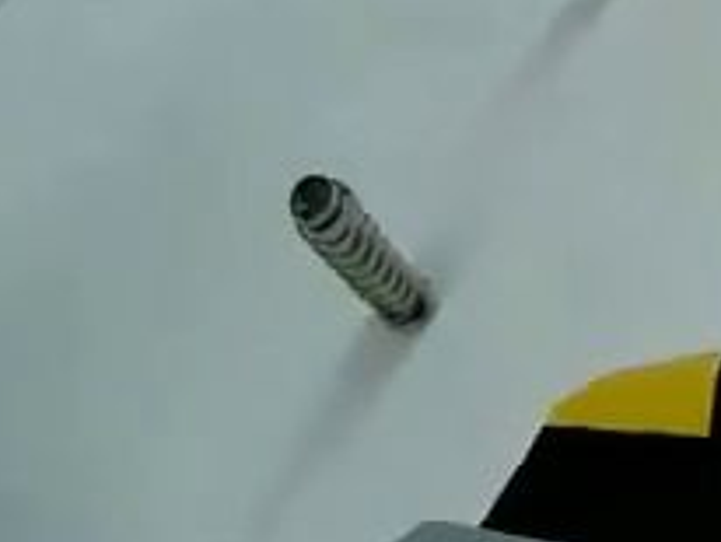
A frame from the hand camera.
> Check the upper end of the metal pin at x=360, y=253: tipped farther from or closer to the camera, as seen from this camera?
Closer
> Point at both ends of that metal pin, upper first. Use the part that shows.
x=299, y=183 and x=425, y=319
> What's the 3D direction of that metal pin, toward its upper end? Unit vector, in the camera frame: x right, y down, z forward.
x=-0.42, y=-0.42, z=-0.80
